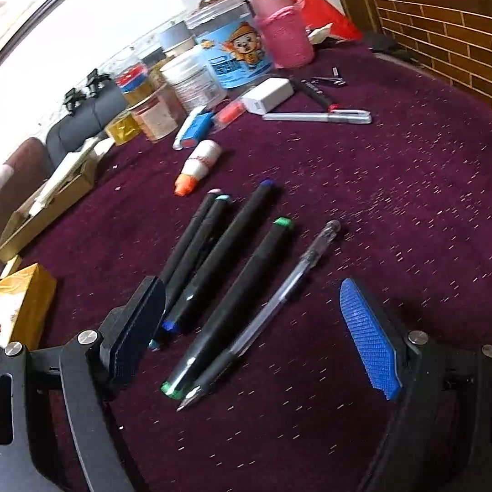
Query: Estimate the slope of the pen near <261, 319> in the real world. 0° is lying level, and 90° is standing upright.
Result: 0°
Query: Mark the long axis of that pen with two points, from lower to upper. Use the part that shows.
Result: <177, 410> and <337, 220>
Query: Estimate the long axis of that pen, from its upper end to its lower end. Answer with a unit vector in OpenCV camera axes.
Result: x=-0.64, y=0.74, z=-0.20
